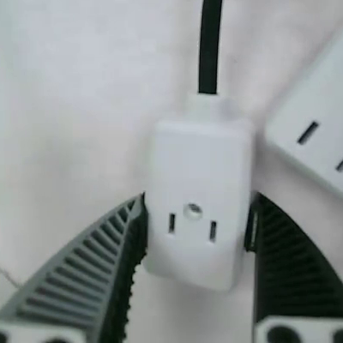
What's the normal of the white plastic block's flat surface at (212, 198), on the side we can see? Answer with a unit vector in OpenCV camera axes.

(-0.28, 0.22, -0.94)

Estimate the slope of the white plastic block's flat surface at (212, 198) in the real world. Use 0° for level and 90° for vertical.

8°

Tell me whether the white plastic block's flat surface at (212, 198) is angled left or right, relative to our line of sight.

left

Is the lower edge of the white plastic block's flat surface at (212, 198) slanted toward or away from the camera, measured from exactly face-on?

away

